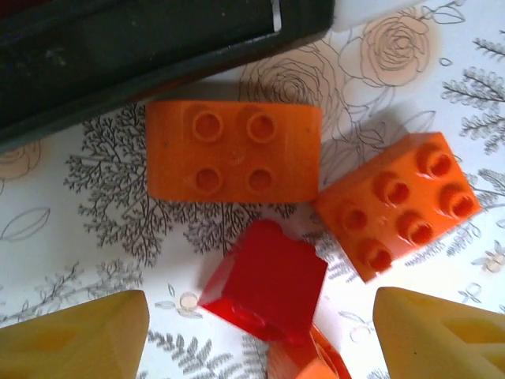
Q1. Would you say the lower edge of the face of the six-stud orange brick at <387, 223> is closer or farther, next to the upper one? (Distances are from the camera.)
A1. Farther.

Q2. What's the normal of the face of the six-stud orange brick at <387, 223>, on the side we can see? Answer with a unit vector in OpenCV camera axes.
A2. [0.02, 0.12, -0.99]

